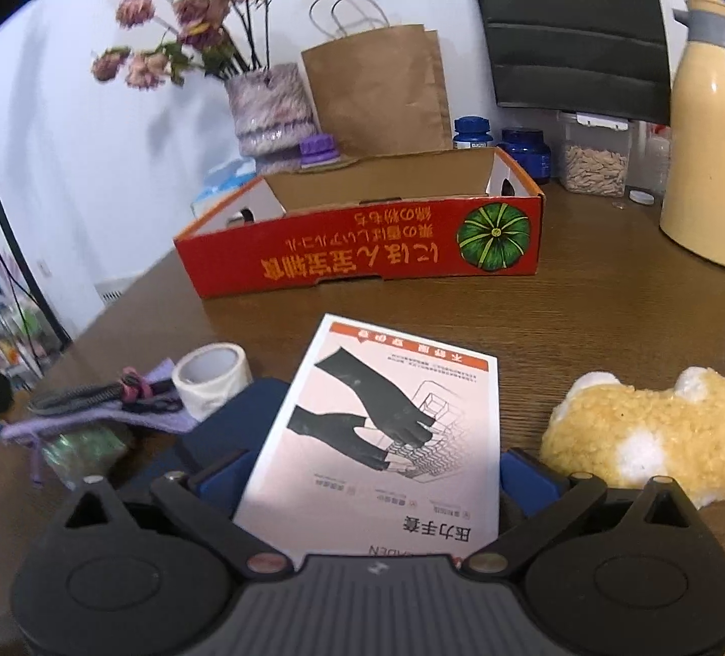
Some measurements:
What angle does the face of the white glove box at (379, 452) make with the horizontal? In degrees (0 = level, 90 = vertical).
18°
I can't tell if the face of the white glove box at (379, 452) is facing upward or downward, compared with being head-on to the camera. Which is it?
up
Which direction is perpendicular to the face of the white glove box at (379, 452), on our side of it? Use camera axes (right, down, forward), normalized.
[0.13, -0.76, -0.63]
